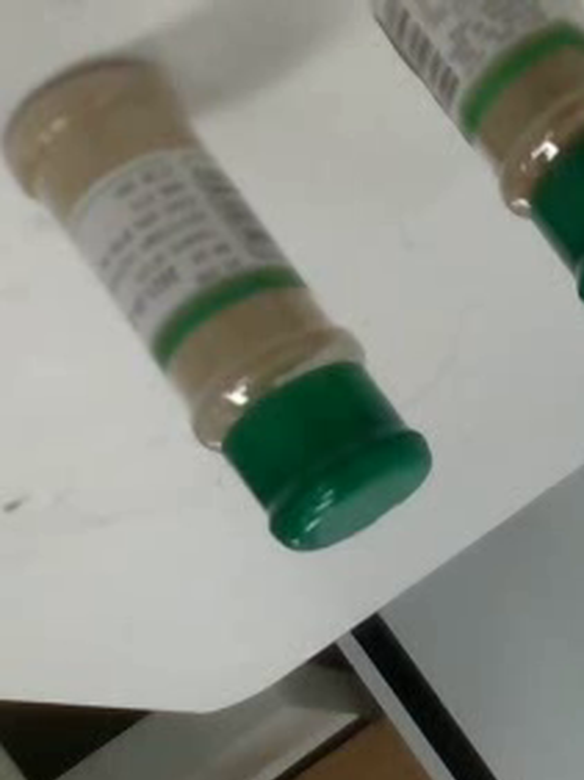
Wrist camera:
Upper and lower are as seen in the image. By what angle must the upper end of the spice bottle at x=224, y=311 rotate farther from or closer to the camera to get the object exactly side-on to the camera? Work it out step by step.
Ends: upper x=63, y=76; lower x=372, y=522
Axis, lower to upper (right, down, forward): x=-0.50, y=-0.78, z=0.36
Result: Turn it closer to the camera by 25°.
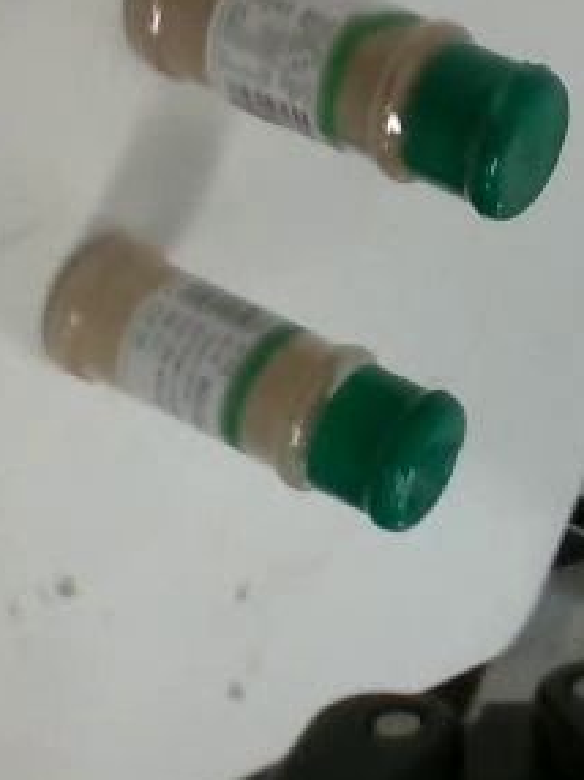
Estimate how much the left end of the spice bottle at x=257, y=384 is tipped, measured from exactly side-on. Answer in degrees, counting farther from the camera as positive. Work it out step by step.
Ends: left x=58, y=275; right x=444, y=487
Axis, right to left (right, down, forward): x=-0.78, y=-0.44, z=0.44
Result: 28
